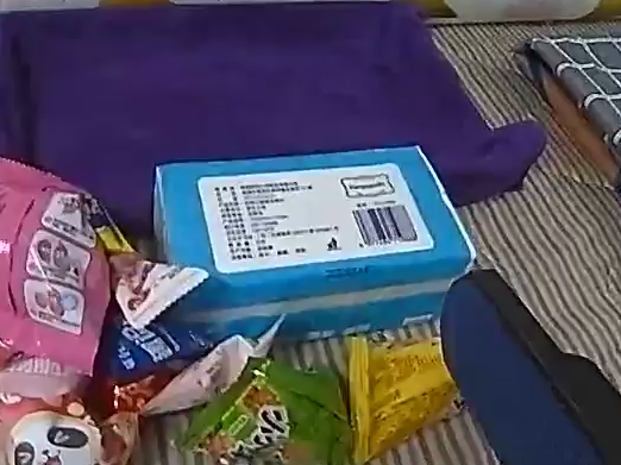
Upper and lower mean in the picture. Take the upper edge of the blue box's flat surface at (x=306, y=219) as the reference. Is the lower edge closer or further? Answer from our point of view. Closer
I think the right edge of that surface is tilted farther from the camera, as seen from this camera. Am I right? Yes
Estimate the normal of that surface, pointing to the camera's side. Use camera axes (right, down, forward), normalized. x=0.17, y=-0.66, z=-0.73
